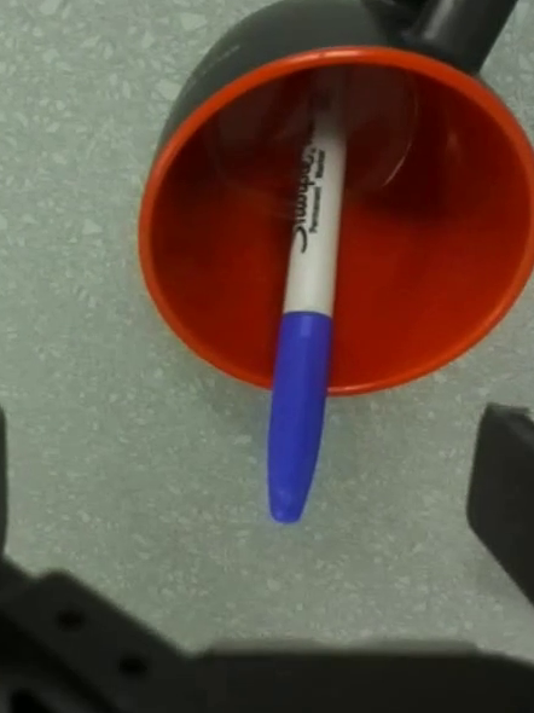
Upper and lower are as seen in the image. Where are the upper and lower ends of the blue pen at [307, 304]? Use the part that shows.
[329, 79] and [287, 523]
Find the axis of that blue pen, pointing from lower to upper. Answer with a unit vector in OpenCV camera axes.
x=0.10, y=-0.95, z=0.29
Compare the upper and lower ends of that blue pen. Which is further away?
The upper end
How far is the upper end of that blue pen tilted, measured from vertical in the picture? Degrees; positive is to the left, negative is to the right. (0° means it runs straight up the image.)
-5
